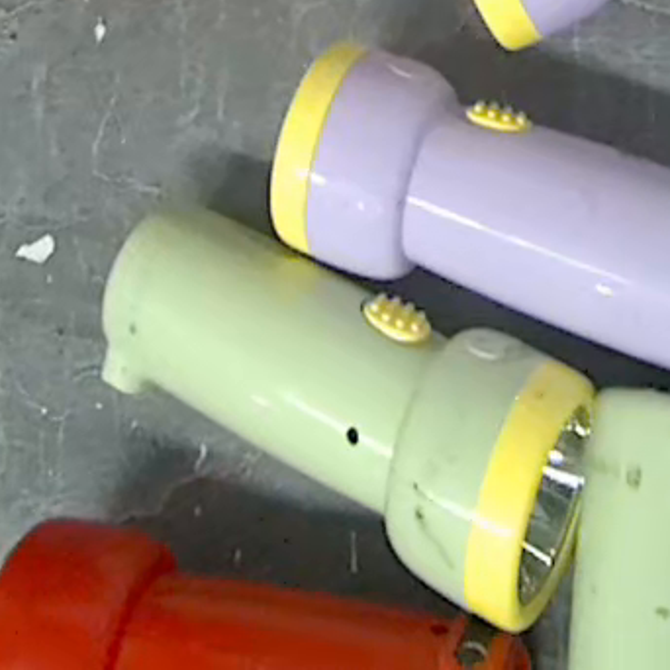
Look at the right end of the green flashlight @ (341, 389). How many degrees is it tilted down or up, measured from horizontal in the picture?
Down by 32°.

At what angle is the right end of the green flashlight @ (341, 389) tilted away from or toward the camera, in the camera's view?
Toward by 29°.

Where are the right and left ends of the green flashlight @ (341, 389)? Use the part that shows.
(576, 536) and (120, 251)

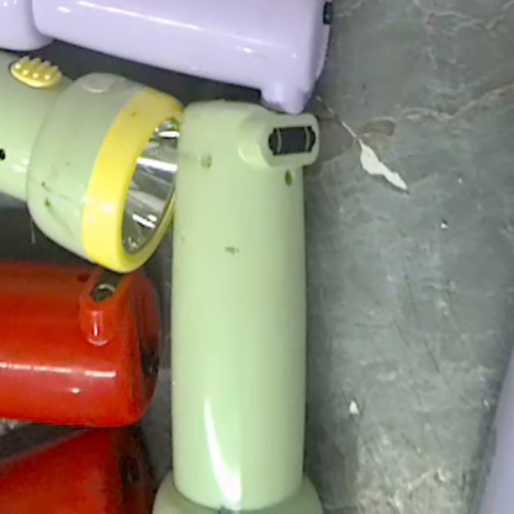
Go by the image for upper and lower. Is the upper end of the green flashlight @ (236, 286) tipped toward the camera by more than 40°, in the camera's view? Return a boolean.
False

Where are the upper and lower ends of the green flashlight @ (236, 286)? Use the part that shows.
(236, 100) and (237, 513)

